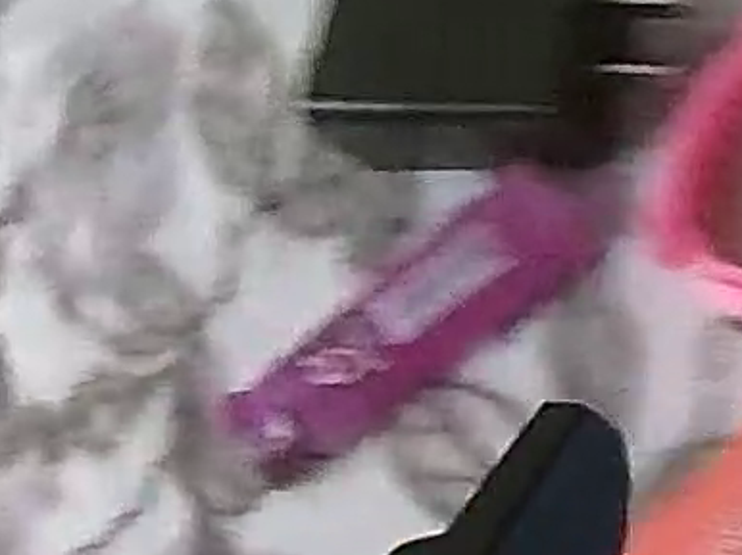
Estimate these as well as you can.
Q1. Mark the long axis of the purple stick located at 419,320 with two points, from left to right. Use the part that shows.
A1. 247,462 and 596,180

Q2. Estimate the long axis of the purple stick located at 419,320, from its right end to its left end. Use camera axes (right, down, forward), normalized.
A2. x=-0.72, y=0.57, z=0.39

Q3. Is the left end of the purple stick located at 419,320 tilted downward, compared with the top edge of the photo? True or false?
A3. True

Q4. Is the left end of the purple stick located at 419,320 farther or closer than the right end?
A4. Farther

